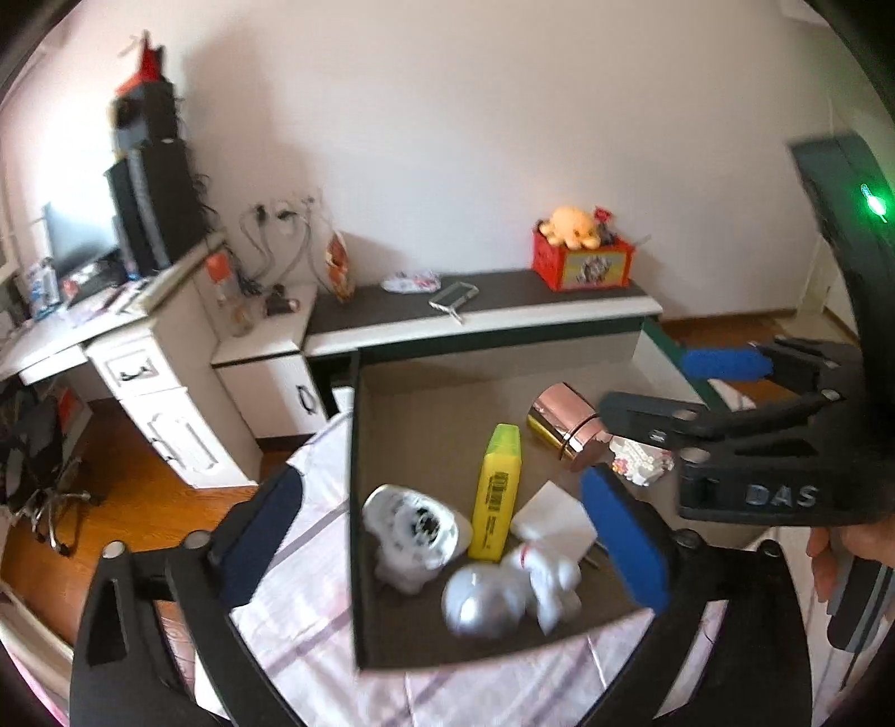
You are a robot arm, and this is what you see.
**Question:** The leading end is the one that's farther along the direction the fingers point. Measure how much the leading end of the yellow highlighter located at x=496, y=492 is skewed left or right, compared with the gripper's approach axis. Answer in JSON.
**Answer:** {"direction": "right", "degrees": 15}

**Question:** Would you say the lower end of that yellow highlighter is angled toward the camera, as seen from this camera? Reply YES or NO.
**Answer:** YES

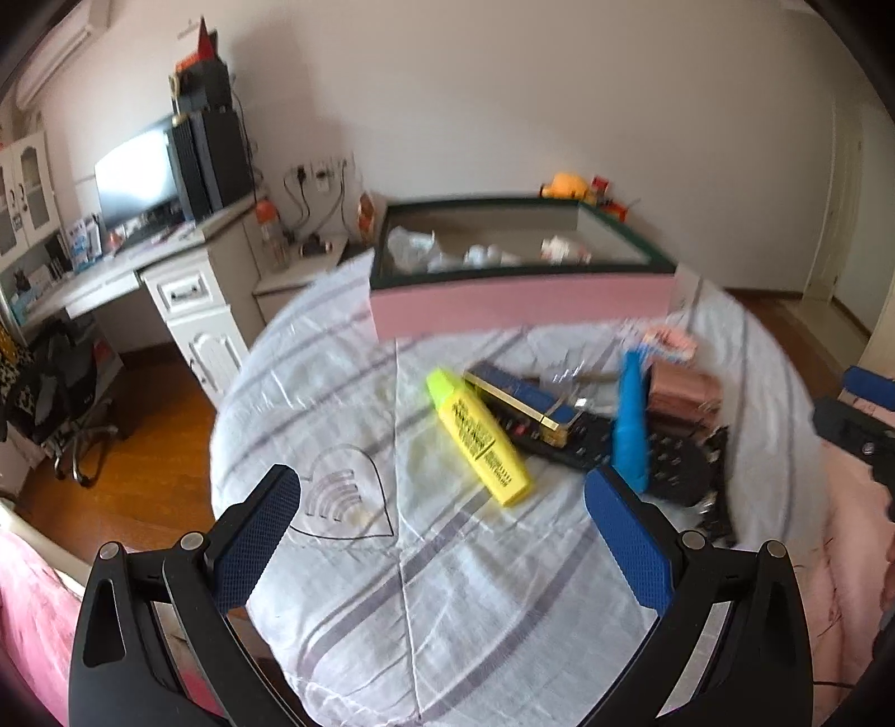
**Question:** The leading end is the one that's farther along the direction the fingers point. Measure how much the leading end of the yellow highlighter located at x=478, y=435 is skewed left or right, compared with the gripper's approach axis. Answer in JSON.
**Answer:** {"direction": "left", "degrees": 26}

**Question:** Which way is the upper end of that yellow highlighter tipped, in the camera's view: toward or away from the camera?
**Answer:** away

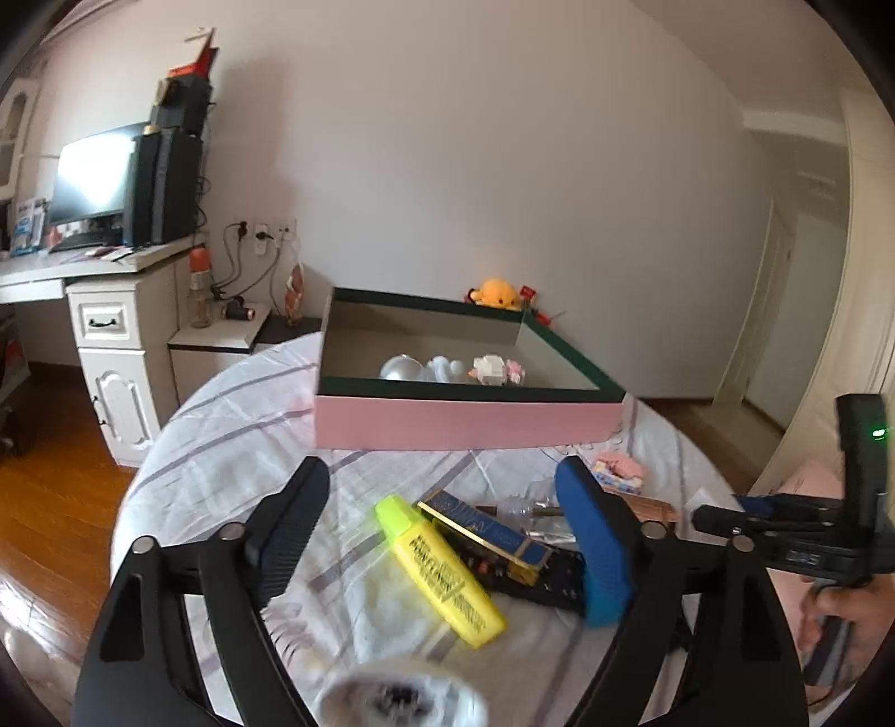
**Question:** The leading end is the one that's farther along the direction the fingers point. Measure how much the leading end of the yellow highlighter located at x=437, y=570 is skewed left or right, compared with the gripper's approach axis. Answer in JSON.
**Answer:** {"direction": "left", "degrees": 34}

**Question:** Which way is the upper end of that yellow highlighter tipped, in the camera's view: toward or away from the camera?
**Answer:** away

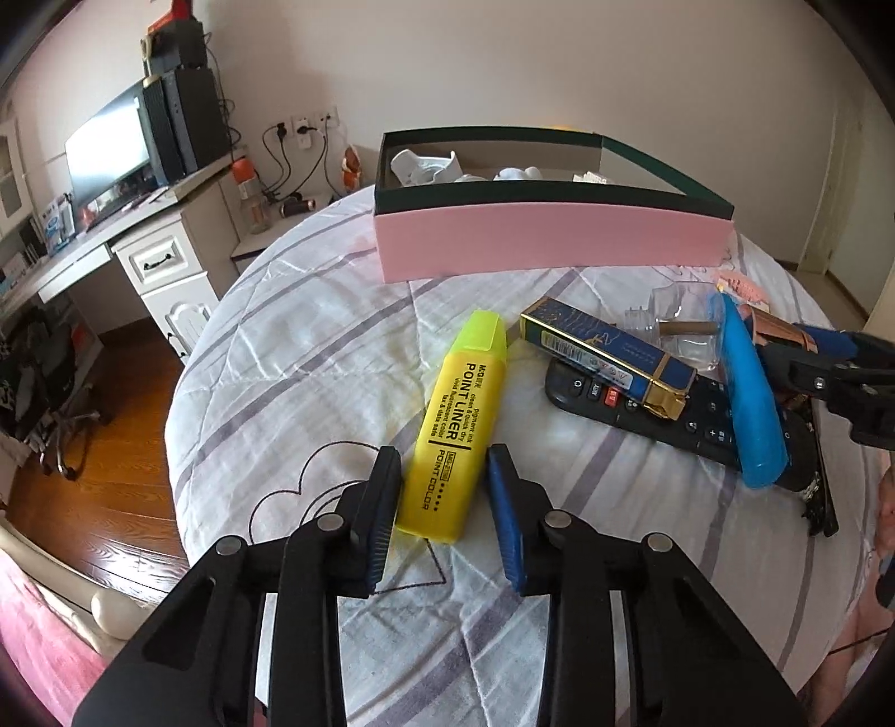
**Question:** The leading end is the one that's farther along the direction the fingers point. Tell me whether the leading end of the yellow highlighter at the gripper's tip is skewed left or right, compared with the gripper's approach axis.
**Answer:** right

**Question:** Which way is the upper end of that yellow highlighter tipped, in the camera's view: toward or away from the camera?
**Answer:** away

